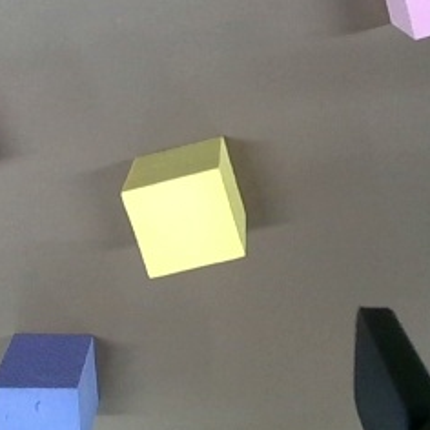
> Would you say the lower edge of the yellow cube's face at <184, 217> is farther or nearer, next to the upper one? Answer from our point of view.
Farther.
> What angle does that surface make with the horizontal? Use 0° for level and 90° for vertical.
1 degree.
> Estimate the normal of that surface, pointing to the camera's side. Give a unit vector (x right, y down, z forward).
x=-0.02, y=0.42, z=-0.91
